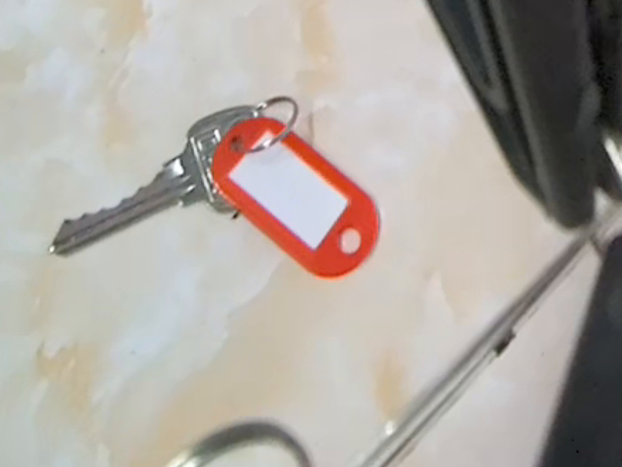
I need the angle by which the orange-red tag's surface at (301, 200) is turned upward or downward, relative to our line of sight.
18 degrees upward

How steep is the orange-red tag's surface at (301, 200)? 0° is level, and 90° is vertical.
2 degrees

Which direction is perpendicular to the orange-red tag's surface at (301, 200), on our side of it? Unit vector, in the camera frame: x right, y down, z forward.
(0.12, -0.29, -0.95)

